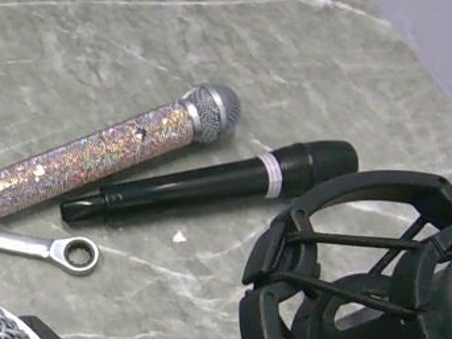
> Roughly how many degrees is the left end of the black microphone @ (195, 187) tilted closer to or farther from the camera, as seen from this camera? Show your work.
Ends: left (60, 209); right (357, 159)
Axis, right to left (right, down, forward): x=-0.94, y=0.15, z=-0.31
Result: 16 deg closer to the camera
